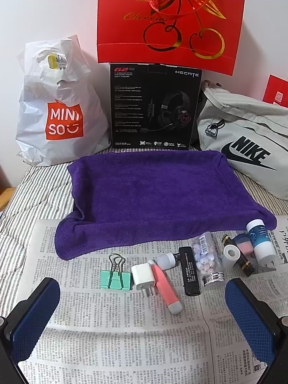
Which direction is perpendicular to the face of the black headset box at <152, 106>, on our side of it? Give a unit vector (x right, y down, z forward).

[0.03, 0.67, -0.74]

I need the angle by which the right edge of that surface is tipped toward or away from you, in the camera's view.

4 degrees away from me

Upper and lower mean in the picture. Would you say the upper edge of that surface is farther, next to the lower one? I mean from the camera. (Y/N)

N

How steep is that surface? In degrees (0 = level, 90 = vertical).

88 degrees

